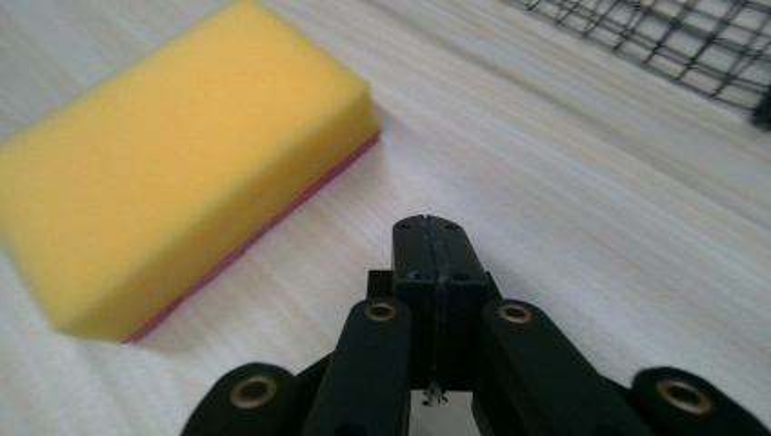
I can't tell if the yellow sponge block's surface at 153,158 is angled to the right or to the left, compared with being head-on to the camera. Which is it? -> To the left
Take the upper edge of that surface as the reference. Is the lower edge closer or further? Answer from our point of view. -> Closer
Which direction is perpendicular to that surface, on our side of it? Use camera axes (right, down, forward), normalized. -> [-0.07, -0.39, -0.92]
